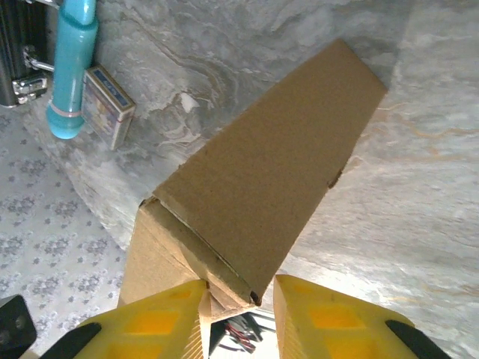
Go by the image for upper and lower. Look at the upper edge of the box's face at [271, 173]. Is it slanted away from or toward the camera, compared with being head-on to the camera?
away
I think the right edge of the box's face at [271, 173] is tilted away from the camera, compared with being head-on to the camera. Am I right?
yes
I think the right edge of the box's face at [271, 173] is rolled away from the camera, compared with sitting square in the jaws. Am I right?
yes
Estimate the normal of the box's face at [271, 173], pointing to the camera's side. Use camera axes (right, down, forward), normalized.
x=0.43, y=-0.37, z=-0.82
